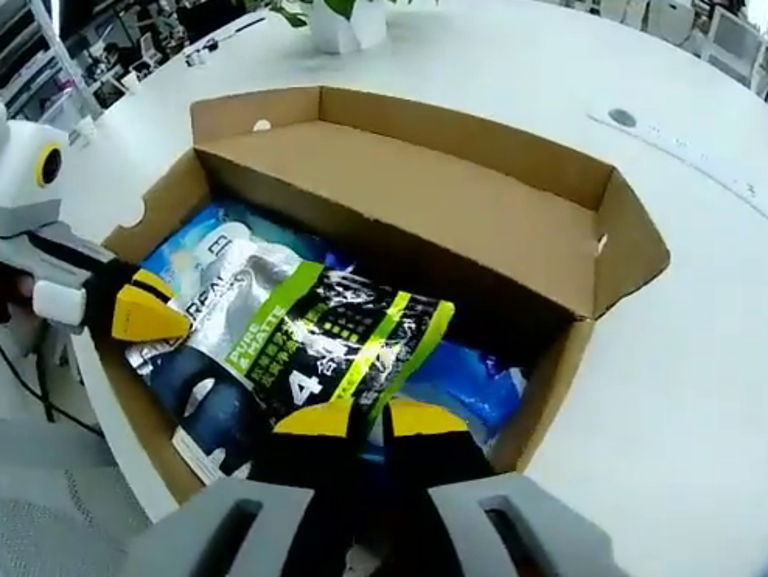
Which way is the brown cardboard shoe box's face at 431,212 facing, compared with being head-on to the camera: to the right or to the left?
To the right.
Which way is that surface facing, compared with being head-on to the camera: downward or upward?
Upward.
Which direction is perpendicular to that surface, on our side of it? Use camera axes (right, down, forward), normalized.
(0.13, -0.77, -0.62)
